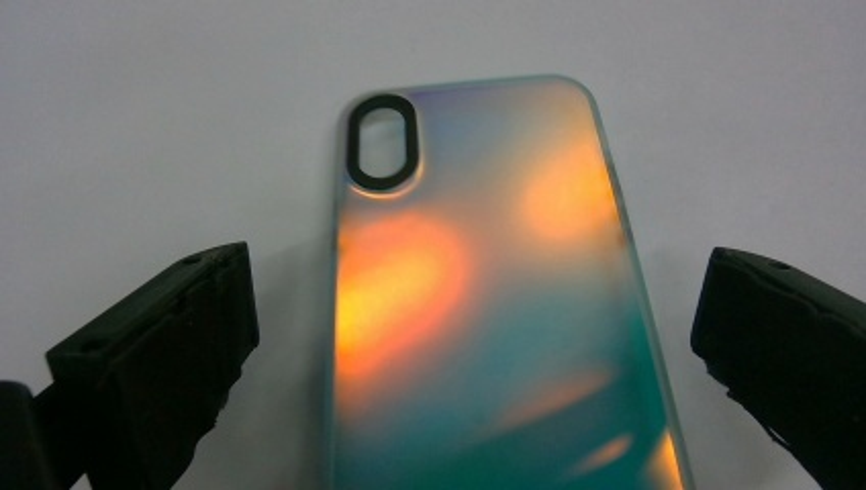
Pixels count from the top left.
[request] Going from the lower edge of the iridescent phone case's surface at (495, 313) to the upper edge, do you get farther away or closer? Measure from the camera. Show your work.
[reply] Normal (right, down, forward): x=-0.05, y=-0.39, z=-0.92
Result: farther away
